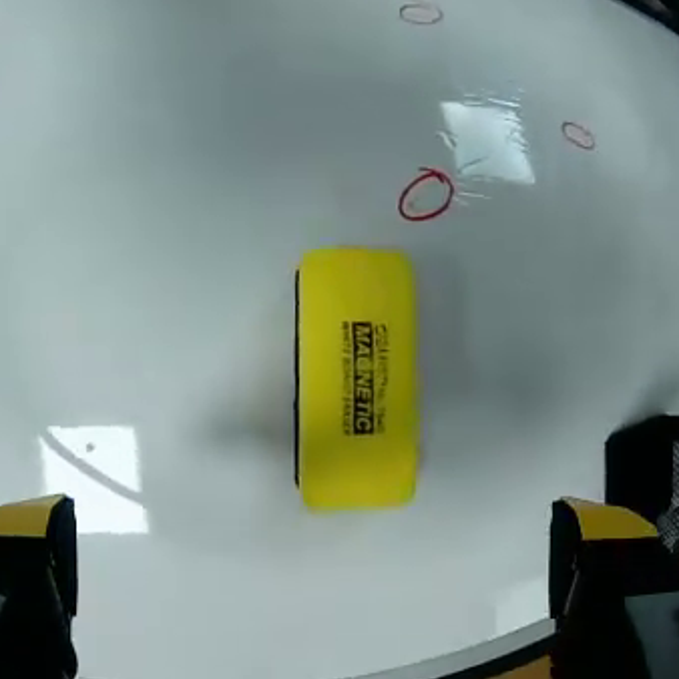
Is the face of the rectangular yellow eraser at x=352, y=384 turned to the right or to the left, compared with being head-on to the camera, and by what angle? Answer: to the right by 11 degrees
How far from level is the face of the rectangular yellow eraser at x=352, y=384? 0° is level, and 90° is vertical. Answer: 1 degree
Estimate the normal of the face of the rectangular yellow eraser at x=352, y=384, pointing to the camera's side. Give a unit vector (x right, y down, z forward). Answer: x=0.16, y=-0.12, z=-0.98
